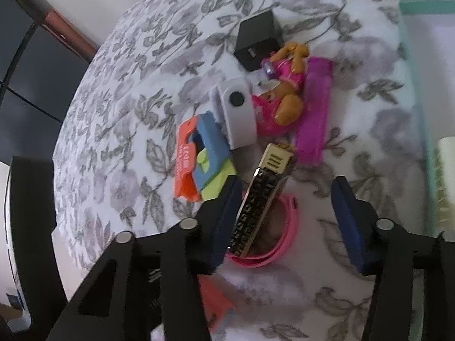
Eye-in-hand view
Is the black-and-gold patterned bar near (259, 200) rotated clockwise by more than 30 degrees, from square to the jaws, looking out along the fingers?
nope
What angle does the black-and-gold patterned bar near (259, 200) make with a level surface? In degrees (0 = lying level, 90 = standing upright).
16 degrees
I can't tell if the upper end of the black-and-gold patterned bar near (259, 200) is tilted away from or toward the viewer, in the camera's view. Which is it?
toward
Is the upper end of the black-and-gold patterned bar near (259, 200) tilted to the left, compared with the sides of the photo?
nope
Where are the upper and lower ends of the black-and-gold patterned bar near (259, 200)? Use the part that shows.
(281, 142) and (236, 257)
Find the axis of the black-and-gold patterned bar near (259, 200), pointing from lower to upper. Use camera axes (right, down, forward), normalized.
(0.31, -0.89, -0.33)
